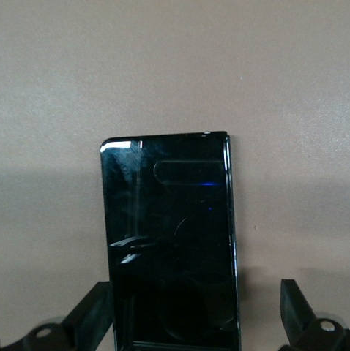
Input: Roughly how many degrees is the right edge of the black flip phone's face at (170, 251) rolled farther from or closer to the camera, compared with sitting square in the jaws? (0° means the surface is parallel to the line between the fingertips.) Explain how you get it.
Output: Normal (right, down, forward): (-0.18, 0.04, -0.98)
Line between the fingertips: (0.99, -0.02, -0.15)
Result: closer to the camera by 2°
